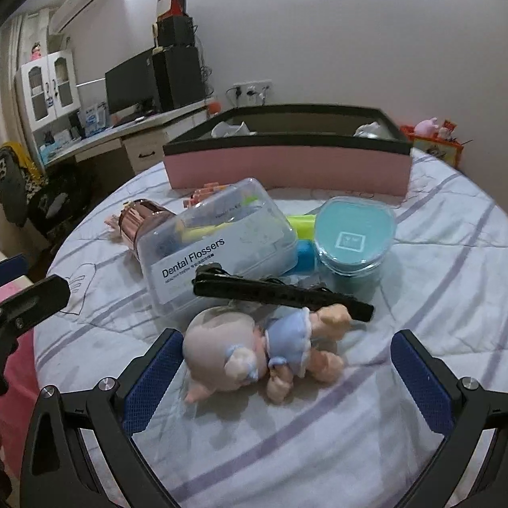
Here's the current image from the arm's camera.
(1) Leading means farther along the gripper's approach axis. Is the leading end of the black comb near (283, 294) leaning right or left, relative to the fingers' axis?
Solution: right
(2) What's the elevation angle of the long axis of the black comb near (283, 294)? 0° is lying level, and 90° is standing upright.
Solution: 23°
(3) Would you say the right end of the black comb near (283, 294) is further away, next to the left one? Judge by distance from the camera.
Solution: yep
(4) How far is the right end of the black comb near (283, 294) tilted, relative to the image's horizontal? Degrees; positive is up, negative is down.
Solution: -8
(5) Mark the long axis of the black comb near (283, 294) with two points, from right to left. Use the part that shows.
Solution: (375, 305) and (191, 280)
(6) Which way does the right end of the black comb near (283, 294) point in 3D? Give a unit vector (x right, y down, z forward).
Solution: x=0.97, y=0.18, z=0.18
